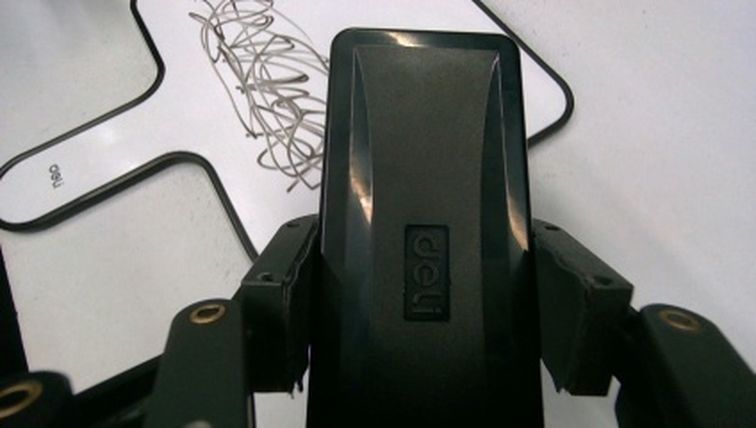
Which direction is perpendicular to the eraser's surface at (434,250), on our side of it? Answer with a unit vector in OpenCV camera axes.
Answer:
[0.02, -0.22, -0.98]
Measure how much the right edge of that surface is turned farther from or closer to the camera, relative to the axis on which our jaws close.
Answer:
1 degree farther.
